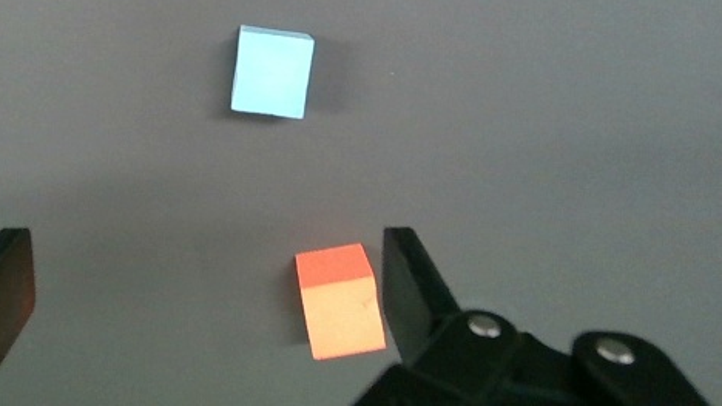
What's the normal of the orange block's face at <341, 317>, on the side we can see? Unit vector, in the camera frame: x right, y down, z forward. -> (0.14, 0.33, -0.93)
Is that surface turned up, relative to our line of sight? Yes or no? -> No
